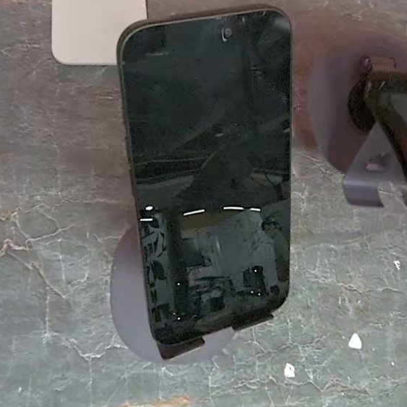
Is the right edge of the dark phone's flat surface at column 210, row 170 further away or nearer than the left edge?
further away
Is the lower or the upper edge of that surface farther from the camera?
lower
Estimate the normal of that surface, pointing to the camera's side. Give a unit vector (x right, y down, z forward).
x=0.31, y=0.51, z=-0.80
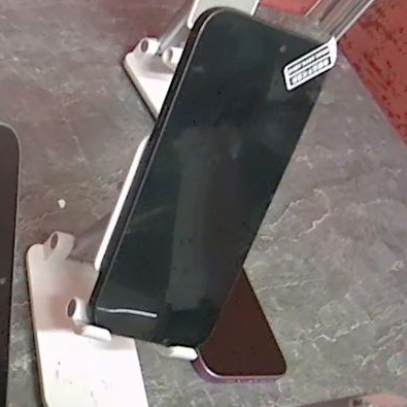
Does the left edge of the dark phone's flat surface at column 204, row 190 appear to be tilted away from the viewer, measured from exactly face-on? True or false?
false
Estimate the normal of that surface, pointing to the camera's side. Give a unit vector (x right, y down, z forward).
x=0.51, y=0.29, z=-0.81
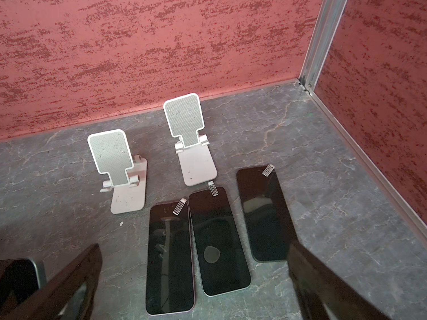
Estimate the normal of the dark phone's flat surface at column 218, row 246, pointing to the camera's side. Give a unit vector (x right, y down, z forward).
x=-0.05, y=-0.56, z=-0.83
